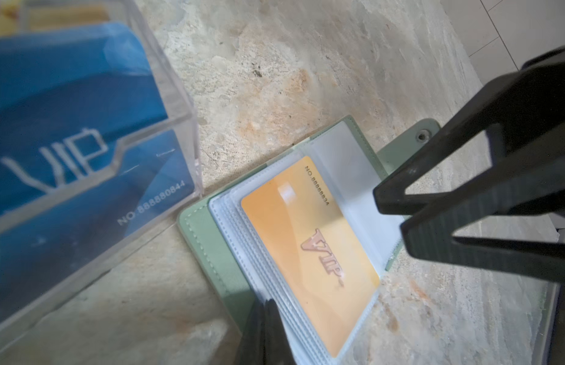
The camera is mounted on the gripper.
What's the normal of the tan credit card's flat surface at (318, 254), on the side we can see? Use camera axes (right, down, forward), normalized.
(0.52, -0.30, -0.80)
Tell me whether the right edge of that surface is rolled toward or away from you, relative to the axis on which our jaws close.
Away
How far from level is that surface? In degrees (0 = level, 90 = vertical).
1°
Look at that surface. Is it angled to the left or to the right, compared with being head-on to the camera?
Right
